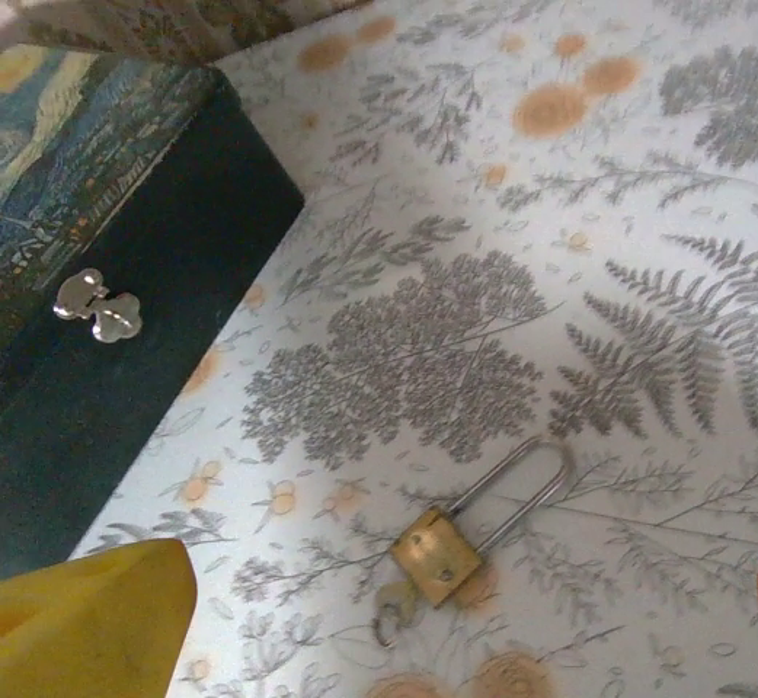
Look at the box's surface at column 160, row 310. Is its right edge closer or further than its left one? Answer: further
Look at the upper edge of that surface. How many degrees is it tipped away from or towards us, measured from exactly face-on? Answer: 19° towards
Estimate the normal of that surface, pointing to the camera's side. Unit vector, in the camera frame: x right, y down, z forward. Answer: (0.81, 0.30, -0.50)
